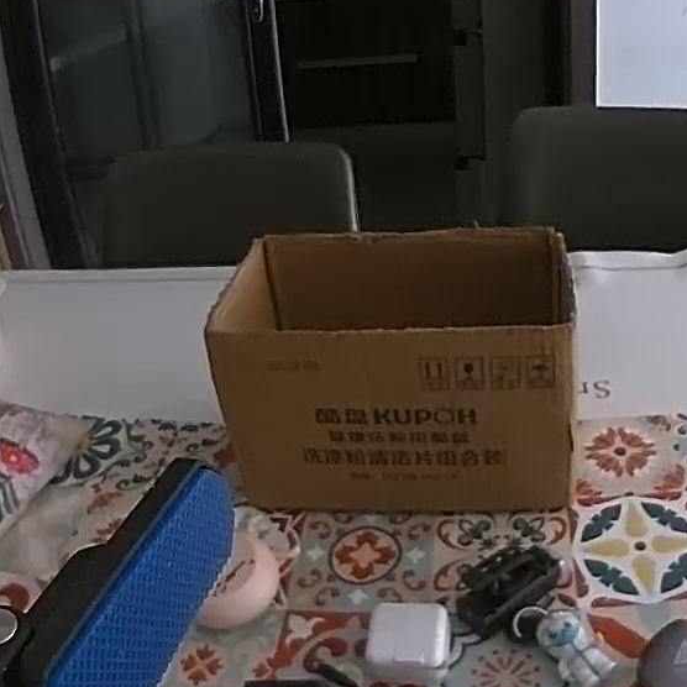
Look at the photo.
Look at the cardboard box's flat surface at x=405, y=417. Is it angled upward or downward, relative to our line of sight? down
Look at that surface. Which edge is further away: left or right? left
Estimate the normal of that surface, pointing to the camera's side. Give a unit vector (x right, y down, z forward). x=-0.19, y=0.54, z=-0.82
